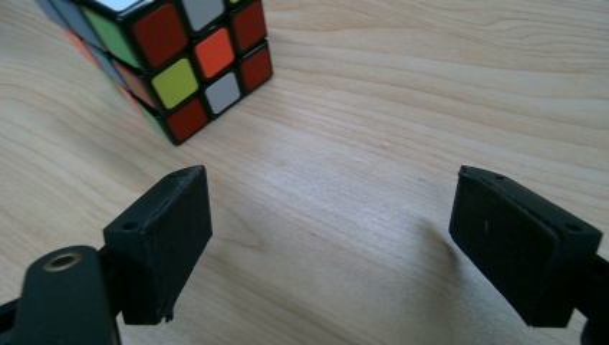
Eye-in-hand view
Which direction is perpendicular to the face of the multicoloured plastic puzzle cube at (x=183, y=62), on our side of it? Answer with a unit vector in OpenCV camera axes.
[0.77, 0.55, -0.33]

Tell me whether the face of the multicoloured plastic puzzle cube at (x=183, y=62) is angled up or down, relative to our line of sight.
down

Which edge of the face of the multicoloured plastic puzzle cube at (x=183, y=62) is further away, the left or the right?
the right edge

